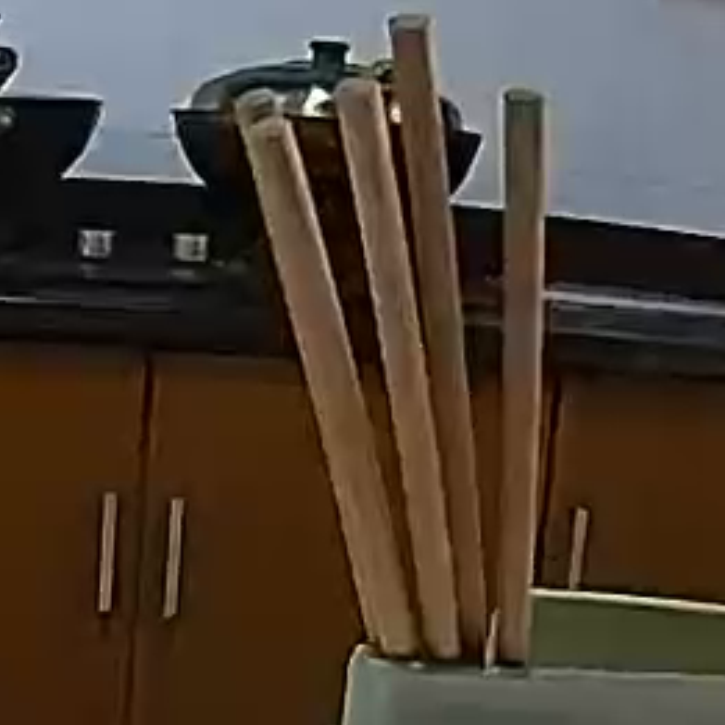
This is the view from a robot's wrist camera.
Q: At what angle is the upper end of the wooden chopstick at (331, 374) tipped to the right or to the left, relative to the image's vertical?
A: 14° to the left.
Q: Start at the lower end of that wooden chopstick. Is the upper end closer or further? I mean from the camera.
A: Closer.
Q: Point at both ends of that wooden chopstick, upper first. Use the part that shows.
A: (258, 94) and (397, 656)
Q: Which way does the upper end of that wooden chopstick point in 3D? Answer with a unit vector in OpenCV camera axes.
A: [-0.18, -0.83, -0.53]
